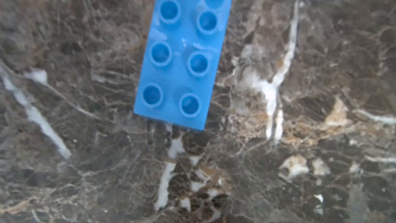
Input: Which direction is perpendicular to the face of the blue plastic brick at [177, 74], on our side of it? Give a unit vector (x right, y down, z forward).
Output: [0.03, -0.14, -0.99]
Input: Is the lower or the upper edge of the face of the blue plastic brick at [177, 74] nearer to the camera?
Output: lower
